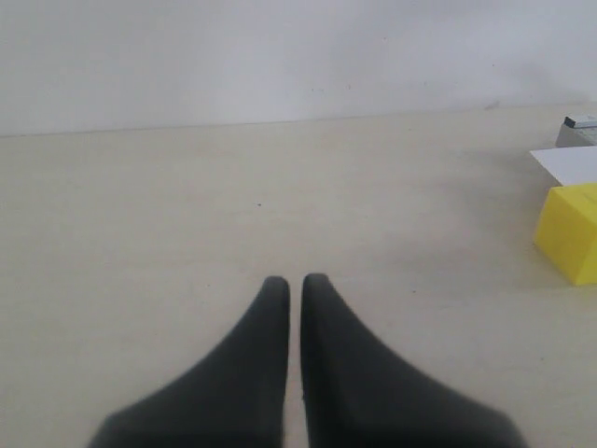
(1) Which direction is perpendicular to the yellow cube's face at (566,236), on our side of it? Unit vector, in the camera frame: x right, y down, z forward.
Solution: (-0.98, 0.14, -0.13)
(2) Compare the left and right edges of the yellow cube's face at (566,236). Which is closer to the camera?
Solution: the right edge
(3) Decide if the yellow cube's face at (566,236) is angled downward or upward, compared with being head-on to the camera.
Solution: downward
